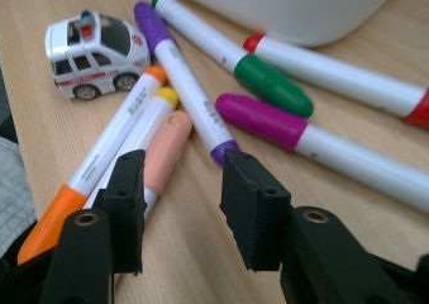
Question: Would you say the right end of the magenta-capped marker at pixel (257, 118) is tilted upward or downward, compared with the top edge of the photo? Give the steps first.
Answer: Ends: right (300, 138); left (216, 99)
Result: Down.

